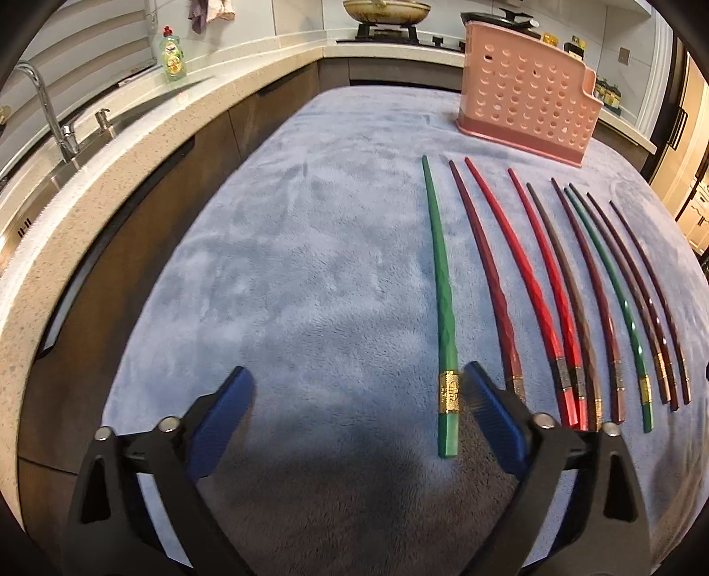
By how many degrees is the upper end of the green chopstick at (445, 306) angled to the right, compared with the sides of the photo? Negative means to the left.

-4

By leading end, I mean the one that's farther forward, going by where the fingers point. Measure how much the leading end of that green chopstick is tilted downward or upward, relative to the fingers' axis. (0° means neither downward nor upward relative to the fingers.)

Up by 40 deg

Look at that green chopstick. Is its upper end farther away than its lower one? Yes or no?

Yes

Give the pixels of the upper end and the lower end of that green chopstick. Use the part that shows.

(424, 156) and (447, 458)

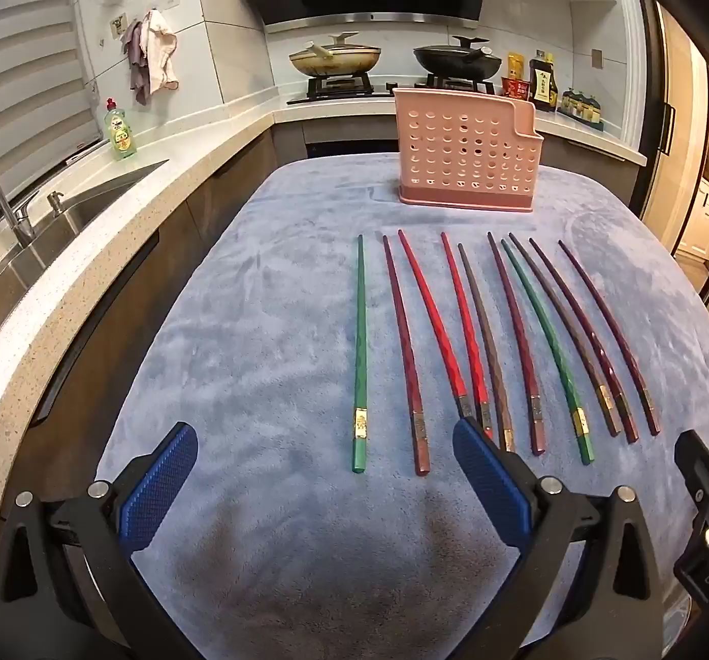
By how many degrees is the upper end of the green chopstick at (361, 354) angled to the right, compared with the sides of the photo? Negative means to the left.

0

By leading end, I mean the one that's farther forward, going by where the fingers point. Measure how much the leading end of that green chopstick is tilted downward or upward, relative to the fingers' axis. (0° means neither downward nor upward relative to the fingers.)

Up by 32 deg

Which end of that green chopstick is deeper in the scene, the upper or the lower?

Upper

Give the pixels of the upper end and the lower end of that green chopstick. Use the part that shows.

(360, 235) and (358, 472)

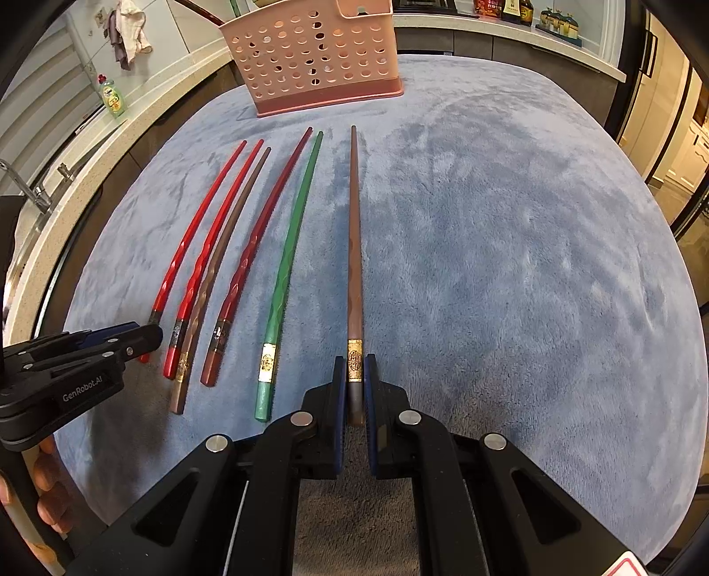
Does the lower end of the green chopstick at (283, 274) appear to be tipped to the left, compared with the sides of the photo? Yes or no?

Yes

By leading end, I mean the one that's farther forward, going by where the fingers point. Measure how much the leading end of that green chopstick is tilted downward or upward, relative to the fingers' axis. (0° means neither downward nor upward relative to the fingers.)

Up by 48 deg

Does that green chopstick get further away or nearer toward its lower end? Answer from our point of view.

Nearer

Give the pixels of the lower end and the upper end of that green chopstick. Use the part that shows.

(261, 421) and (321, 131)

